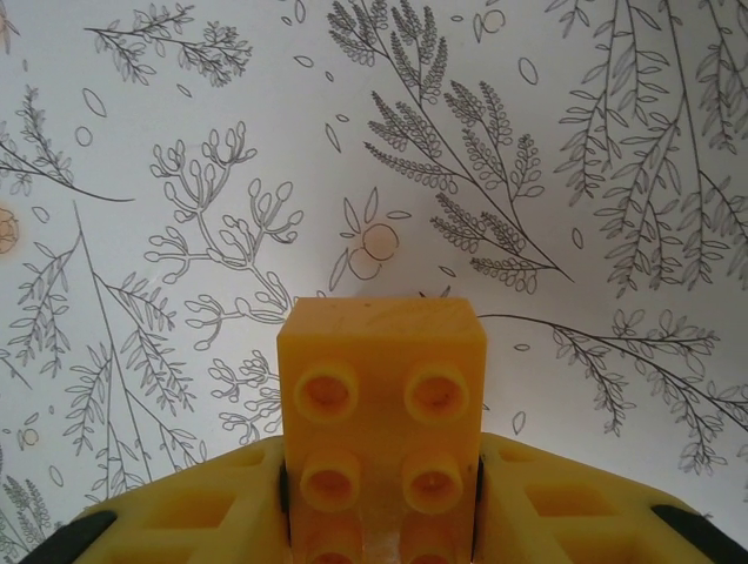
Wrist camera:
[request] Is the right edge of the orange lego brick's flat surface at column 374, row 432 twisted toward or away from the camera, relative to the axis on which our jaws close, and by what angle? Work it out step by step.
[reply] Normal (right, down, forward): [-0.02, 0.25, -0.97]
Line between the fingertips: [1.00, -0.02, 0.00]
Result: 1 deg toward
